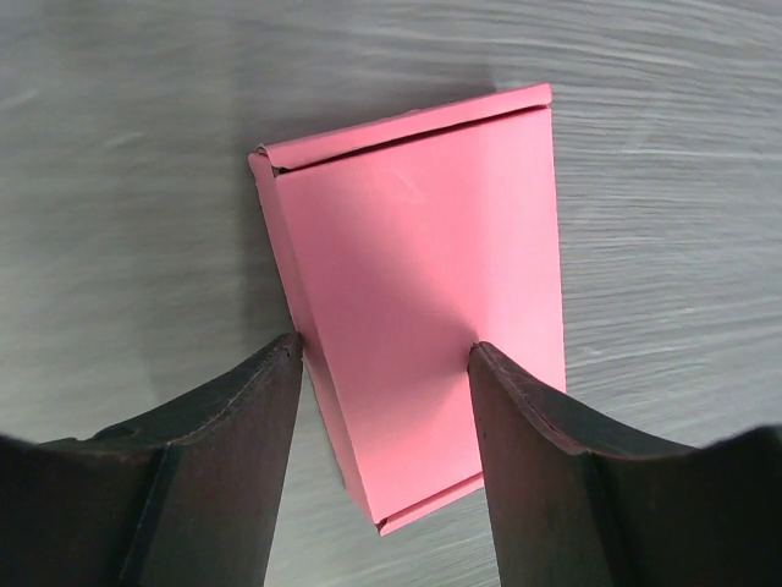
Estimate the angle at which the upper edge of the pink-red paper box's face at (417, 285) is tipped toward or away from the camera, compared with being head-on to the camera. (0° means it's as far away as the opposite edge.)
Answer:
toward the camera by 20 deg
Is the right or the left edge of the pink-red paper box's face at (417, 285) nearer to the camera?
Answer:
the left edge
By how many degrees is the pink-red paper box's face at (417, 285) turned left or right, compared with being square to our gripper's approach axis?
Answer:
right by 26 deg
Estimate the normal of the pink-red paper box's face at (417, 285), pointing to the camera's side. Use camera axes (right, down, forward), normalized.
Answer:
x=0.38, y=0.32, z=-0.87
